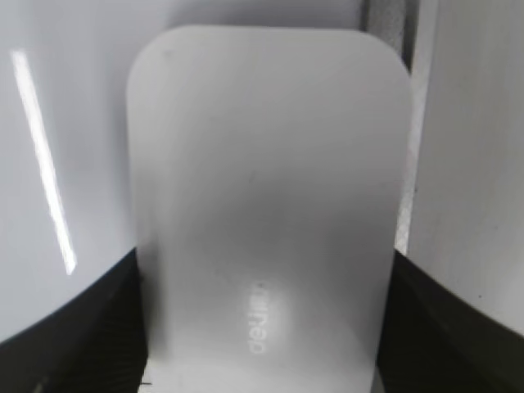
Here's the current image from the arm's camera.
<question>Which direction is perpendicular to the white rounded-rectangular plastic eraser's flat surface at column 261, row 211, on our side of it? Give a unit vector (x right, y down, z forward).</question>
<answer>[-0.03, 0.33, -0.94]</answer>
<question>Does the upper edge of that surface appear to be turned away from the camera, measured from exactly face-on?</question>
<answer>no</answer>
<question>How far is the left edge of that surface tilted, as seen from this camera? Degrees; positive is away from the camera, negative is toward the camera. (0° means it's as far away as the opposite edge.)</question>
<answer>2</answer>
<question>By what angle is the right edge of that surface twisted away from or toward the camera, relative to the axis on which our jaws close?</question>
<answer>toward the camera by 3 deg</answer>
